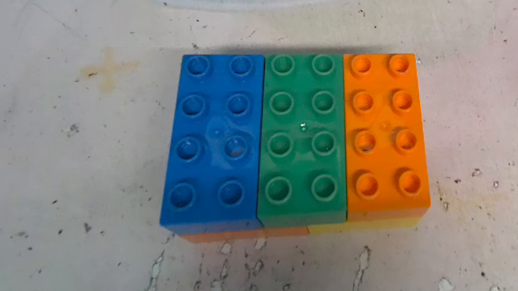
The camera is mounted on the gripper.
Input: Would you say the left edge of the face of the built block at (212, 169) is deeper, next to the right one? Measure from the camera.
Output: yep
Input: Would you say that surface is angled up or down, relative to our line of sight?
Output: up
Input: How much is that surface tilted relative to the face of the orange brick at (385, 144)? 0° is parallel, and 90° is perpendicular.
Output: 0 degrees
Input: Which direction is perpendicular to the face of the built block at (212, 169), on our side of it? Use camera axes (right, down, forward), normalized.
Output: (-0.19, -0.32, -0.93)
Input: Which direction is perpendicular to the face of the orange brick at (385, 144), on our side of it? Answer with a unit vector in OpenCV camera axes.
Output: (-0.19, -0.32, -0.93)
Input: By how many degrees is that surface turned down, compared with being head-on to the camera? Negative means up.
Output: -18
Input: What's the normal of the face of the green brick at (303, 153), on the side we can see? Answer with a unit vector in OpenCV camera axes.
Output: (-0.20, -0.33, -0.92)
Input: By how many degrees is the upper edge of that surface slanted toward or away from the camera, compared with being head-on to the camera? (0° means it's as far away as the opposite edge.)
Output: away by 18 degrees
